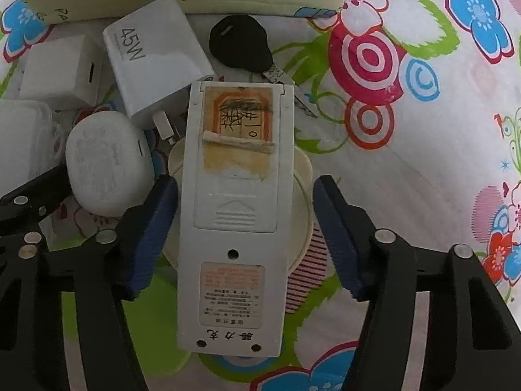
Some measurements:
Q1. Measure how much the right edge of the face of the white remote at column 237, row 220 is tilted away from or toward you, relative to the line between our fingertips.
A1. 2 degrees toward

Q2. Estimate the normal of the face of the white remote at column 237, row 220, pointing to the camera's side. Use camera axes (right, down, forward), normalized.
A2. x=0.02, y=0.03, z=-1.00

